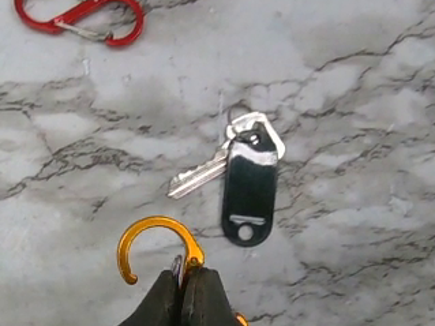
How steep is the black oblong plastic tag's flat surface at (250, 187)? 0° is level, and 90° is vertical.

2°

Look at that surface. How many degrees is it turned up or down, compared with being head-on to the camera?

7° up

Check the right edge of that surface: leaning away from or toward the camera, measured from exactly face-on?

away

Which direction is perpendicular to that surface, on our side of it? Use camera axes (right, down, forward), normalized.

x=0.17, y=-0.16, z=-0.97

